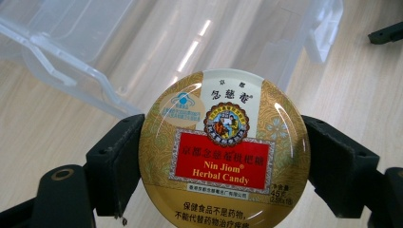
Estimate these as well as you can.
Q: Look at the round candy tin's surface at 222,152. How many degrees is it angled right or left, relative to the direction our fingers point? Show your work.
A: Normal (right, down, forward): [-0.04, -0.05, -1.00]
Fingers: [0.00, -0.32, 0.95]
Result: 3 deg left
